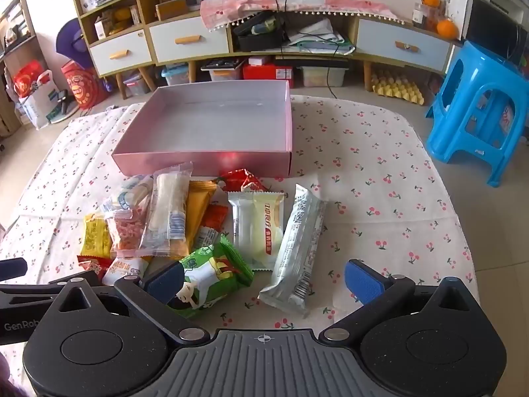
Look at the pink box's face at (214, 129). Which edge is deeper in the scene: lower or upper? The upper edge.
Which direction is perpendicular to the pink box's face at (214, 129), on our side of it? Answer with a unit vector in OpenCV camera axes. [-0.02, -0.59, -0.81]
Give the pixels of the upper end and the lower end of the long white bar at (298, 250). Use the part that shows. (311, 187) and (284, 312)
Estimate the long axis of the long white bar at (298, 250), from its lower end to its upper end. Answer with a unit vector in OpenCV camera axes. [0.25, -0.82, 0.52]
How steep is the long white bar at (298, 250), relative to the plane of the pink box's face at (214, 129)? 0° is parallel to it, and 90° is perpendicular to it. 3 degrees.
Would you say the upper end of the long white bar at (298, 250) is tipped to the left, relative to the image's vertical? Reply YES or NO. NO
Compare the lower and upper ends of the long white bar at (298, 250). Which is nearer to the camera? The lower end.
